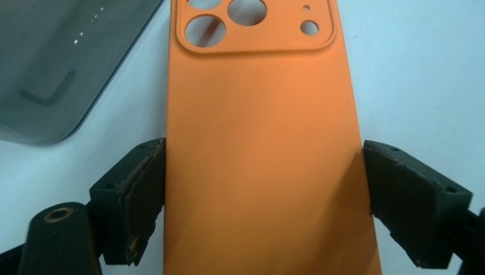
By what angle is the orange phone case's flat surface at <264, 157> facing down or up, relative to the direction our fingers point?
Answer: up by 30°
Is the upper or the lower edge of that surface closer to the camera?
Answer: lower
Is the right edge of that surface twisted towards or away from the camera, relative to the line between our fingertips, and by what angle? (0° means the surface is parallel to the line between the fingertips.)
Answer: away by 1°
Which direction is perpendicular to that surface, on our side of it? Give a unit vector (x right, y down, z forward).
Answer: (0.02, -0.22, -0.97)
